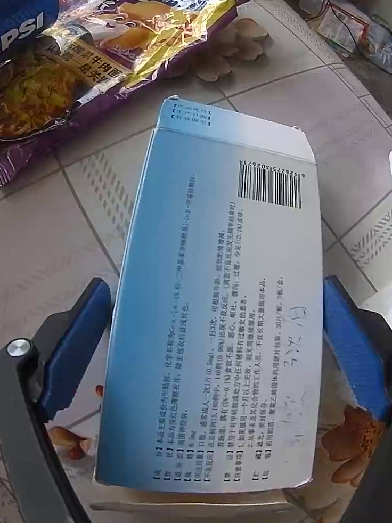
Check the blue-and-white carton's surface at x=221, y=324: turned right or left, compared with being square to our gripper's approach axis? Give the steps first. Normal (right, down, forward): [0.17, -0.28, -0.94]
Fingers: [0.05, -0.44, 0.90]
Result: right
